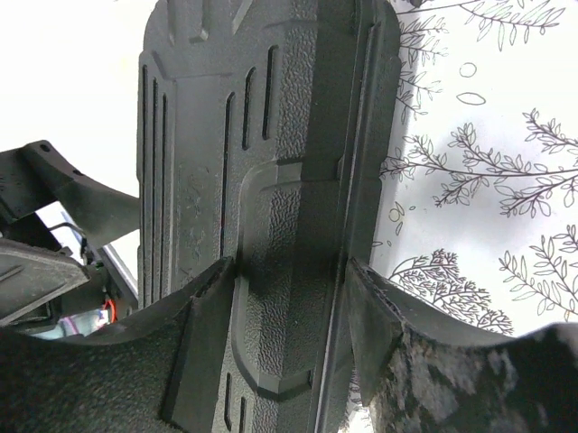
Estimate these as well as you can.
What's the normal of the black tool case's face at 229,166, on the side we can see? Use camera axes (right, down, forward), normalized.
x=-0.72, y=0.10, z=-0.69

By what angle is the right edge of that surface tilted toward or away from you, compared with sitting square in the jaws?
Toward me by 45 degrees.

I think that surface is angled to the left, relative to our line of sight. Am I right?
Yep.

